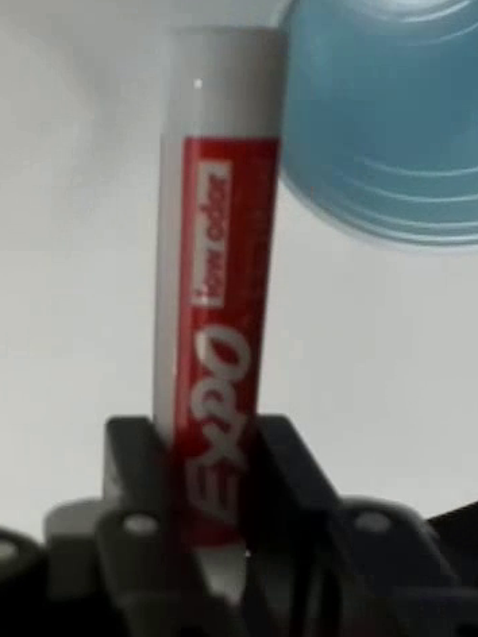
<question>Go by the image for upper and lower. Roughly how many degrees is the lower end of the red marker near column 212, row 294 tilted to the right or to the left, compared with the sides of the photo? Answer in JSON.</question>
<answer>{"direction": "left", "degrees": 3}</answer>
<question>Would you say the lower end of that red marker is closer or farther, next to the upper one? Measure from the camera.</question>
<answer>Farther</answer>
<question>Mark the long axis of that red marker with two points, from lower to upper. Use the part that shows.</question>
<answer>column 200, row 549 and column 226, row 27</answer>
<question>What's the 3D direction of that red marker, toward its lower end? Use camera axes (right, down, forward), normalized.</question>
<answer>x=-0.05, y=0.97, z=0.25</answer>
